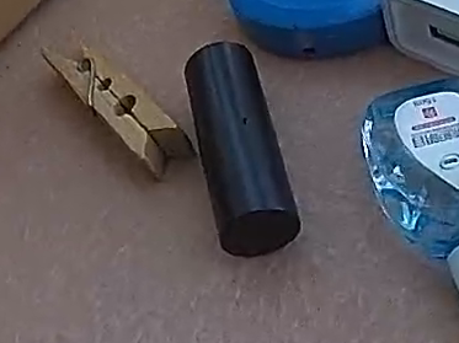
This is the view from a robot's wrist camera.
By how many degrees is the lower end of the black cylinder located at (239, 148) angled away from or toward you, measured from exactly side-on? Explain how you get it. Ends: lower (263, 254); upper (217, 42)
Axis, upper to lower (right, down, forward): (0.17, 0.79, -0.59)
Result: toward by 39 degrees
